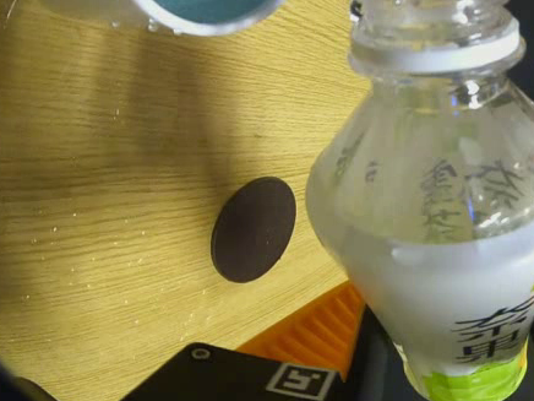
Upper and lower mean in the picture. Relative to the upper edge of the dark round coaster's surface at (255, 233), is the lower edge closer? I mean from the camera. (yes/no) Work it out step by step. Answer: Normal (right, down, forward): (0.74, 0.36, -0.57)
Result: no
